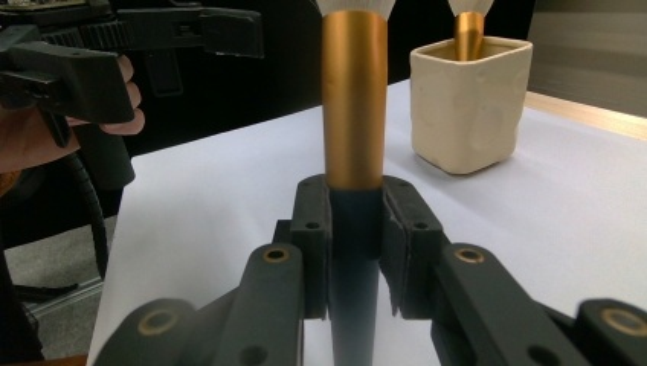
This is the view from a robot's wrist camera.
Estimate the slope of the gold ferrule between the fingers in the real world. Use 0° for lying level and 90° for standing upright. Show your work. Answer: Ends: upper (355, 11); lower (355, 189)
Axis, lower to upper (right, down, forward): (-0.02, -0.97, -0.26)
Up: (-0.15, -0.84, -0.53)
Result: 71 deg
